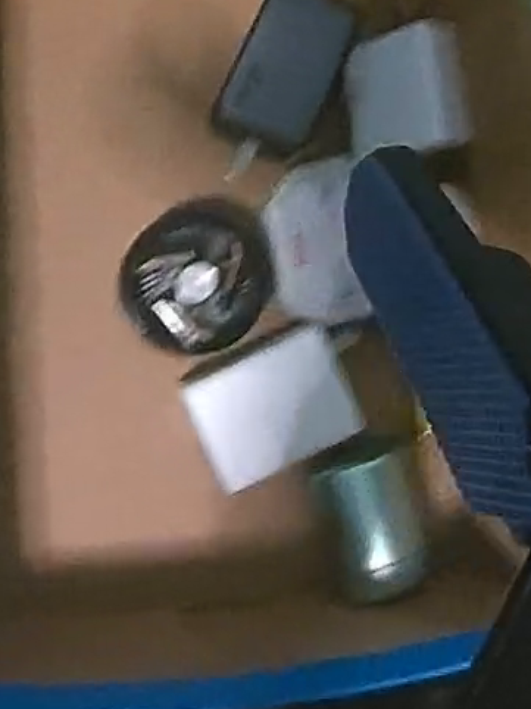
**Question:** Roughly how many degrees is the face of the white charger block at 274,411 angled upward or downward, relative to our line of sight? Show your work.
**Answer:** Normal (right, down, forward): x=0.17, y=0.05, z=-0.98
Result: 7° down

